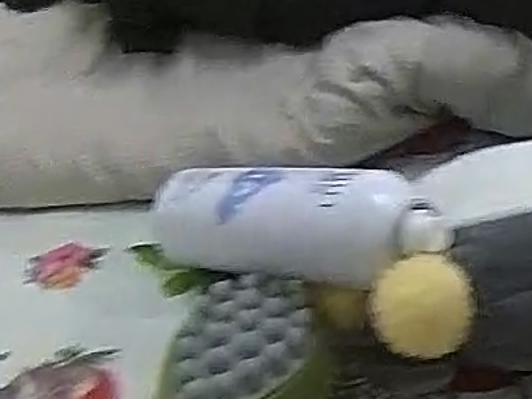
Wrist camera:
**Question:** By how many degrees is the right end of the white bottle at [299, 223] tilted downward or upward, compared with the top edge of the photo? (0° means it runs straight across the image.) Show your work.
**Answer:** Ends: right [449, 233]; left [151, 216]
Result: 3° downward

